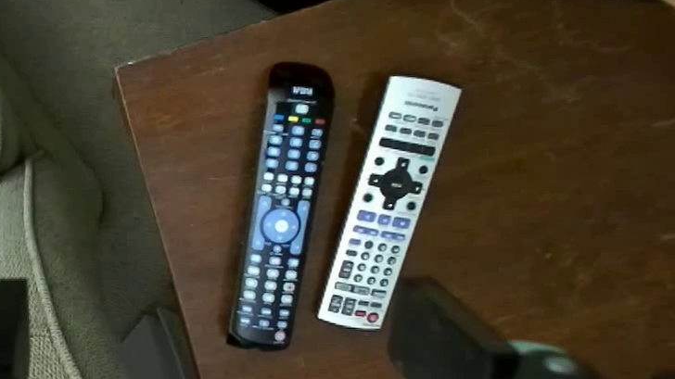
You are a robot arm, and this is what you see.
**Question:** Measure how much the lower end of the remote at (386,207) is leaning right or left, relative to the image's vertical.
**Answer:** left by 17 degrees

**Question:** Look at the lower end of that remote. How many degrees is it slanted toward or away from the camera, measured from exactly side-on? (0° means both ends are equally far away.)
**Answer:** away by 9 degrees

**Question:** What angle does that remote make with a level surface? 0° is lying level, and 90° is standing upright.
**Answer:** 2 degrees

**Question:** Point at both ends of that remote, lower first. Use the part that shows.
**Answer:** (347,328) and (425,79)

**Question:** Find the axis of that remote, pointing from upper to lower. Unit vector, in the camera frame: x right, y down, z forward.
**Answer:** x=-0.25, y=0.95, z=0.15

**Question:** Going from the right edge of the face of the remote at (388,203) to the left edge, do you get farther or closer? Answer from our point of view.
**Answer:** closer

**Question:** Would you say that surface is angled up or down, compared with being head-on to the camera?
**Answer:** down

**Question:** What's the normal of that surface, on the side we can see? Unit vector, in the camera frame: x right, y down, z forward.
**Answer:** x=0.26, y=0.22, z=-0.94

